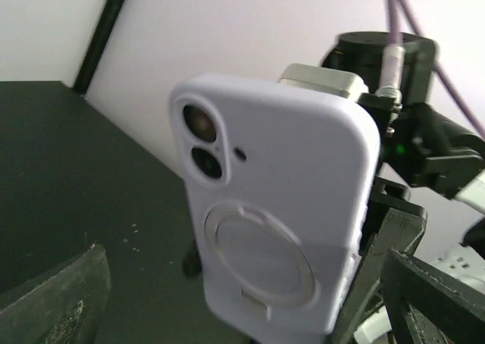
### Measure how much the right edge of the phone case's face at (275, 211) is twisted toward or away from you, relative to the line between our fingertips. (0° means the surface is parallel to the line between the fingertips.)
28° toward.

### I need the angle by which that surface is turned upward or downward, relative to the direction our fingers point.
8° down.

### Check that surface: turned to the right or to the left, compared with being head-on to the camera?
Left.

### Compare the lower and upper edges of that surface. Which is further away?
Lower.

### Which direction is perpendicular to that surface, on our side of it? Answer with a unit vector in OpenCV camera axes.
x=-0.49, y=0.50, z=-0.71

